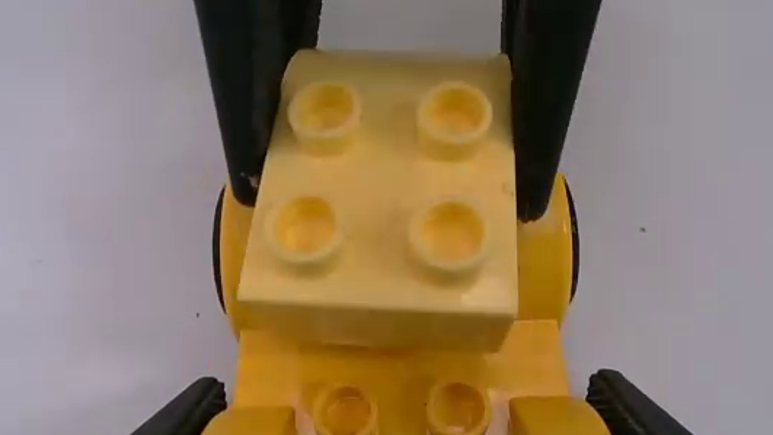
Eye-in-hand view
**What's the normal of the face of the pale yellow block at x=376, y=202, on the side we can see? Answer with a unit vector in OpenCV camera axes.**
[-0.03, -0.35, -0.94]

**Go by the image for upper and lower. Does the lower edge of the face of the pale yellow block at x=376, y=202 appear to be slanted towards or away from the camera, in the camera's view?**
Towards

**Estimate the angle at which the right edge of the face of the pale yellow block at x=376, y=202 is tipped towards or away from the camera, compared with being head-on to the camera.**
Towards by 3 deg

